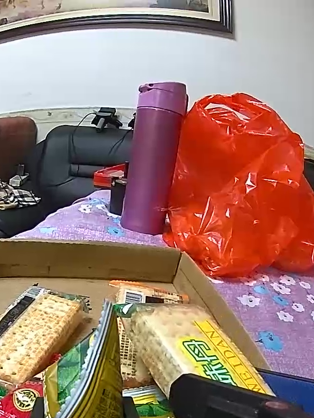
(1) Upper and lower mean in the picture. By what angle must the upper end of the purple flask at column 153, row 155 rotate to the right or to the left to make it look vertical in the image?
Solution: Turn it 10° left
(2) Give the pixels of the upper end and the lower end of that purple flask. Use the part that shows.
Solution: column 166, row 79 and column 139, row 232
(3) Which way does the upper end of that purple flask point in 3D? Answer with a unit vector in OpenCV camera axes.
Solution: [0.21, -0.97, -0.12]
